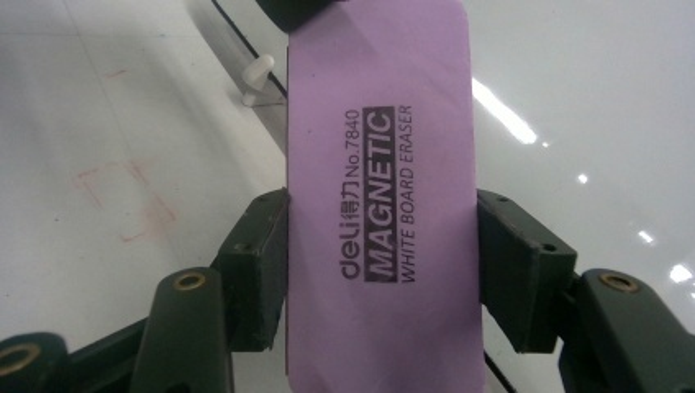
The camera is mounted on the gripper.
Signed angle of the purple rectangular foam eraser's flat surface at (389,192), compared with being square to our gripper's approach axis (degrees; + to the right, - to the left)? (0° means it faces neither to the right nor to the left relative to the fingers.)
-8

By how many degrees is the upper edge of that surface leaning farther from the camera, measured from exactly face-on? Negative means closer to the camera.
7

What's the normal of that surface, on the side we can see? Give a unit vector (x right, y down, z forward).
x=-0.11, y=-0.10, z=-0.99

